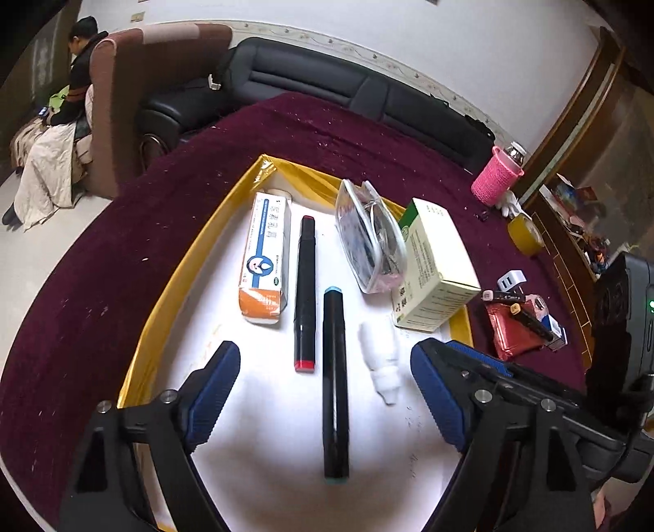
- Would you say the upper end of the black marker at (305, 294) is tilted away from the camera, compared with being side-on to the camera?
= Yes
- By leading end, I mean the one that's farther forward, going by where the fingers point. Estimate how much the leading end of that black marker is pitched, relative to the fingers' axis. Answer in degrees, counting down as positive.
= -38
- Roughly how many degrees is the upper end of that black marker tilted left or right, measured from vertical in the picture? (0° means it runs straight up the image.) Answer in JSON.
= {"direction": "right", "degrees": 2}
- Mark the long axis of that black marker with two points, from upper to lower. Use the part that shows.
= (308, 215) and (303, 372)
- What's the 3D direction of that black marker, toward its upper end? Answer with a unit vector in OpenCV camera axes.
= (-0.02, -0.78, 0.63)
